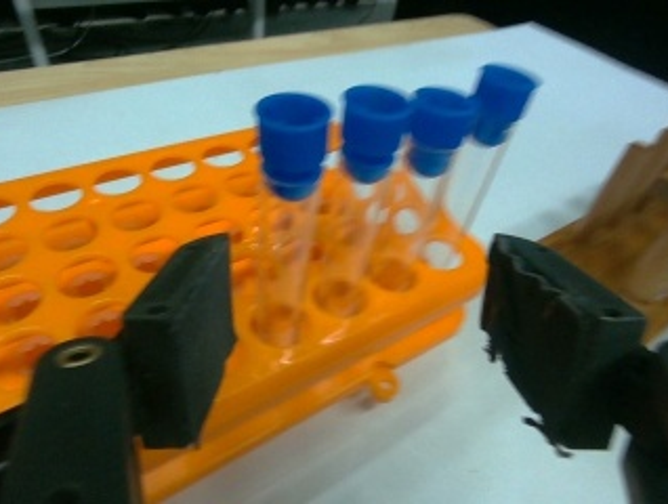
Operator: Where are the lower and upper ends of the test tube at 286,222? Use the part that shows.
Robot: 276,347 and 296,93
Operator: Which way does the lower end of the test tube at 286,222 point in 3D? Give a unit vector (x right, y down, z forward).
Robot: [-0.13, 0.70, 0.71]
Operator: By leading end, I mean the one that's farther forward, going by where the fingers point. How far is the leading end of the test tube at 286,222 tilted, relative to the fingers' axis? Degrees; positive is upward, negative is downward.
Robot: -62
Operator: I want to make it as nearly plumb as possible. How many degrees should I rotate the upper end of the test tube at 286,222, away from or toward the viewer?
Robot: 0°
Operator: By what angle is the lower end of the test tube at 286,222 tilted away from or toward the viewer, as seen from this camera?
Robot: 46° away
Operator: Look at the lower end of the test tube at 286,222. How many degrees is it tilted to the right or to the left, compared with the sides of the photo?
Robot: 4° left
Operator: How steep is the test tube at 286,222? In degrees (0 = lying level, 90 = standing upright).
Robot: 89°
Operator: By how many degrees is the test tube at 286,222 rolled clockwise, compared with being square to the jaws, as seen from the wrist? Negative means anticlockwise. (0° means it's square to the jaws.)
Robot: 7
